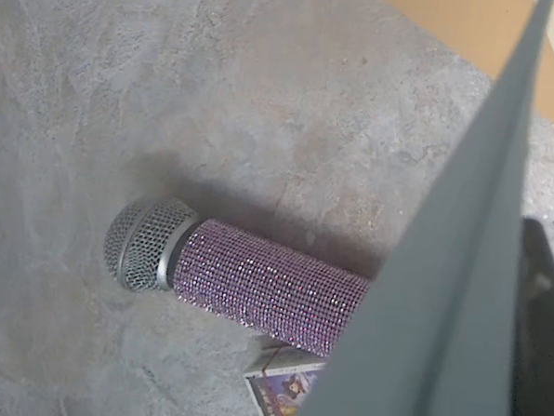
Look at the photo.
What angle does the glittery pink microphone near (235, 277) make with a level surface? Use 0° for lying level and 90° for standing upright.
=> 3 degrees
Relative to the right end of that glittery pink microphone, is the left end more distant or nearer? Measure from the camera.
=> more distant
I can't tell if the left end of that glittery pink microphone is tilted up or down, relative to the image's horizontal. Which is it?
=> up
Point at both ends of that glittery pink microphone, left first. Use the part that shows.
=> (109, 228) and (354, 323)
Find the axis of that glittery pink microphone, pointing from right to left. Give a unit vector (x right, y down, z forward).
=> x=-0.84, y=-0.31, z=0.44
